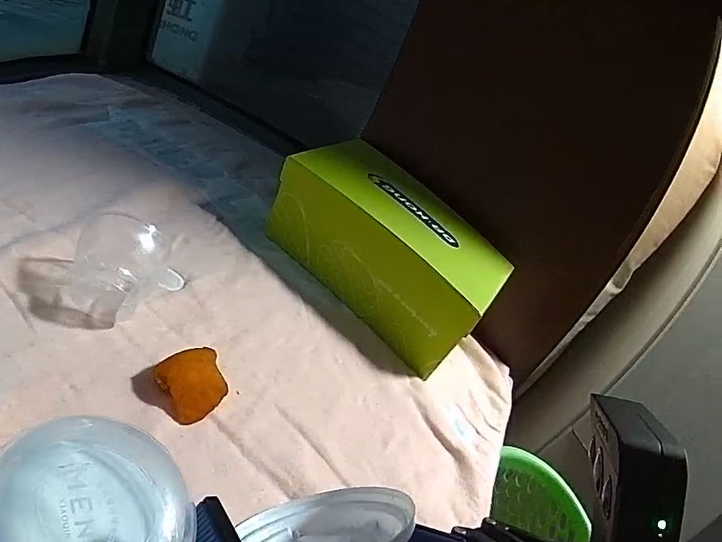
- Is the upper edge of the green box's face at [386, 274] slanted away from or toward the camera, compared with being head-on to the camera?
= toward
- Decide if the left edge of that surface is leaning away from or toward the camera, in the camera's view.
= away
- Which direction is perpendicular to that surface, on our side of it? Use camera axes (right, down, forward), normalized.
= x=-0.48, y=0.29, z=-0.82
